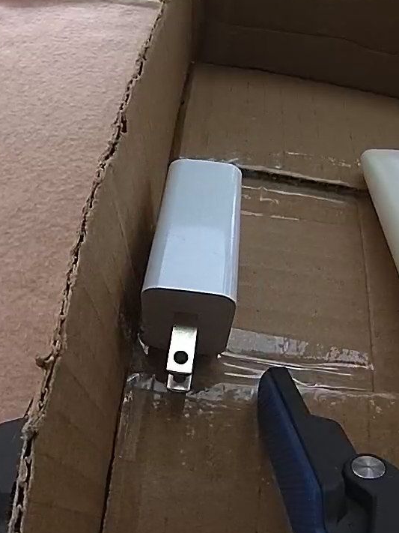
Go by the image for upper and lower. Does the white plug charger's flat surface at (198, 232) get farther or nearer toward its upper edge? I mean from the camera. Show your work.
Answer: Normal (right, down, forward): [0.09, -0.57, -0.82]
Result: farther
